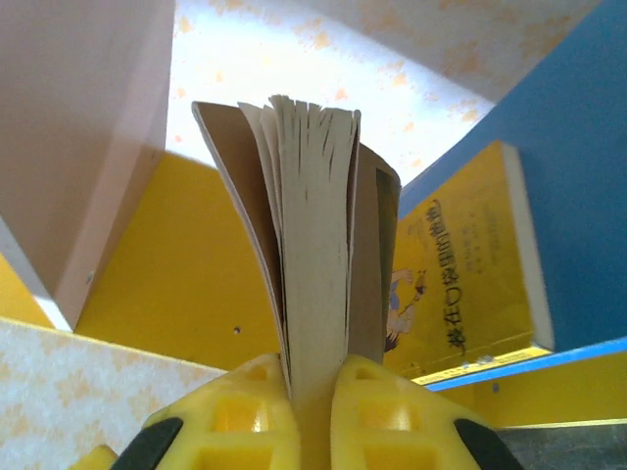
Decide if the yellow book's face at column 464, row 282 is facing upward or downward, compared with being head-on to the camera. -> Up
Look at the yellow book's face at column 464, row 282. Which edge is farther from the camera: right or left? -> Left
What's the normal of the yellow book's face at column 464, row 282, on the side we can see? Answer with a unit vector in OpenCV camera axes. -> (-0.92, -0.29, -0.25)
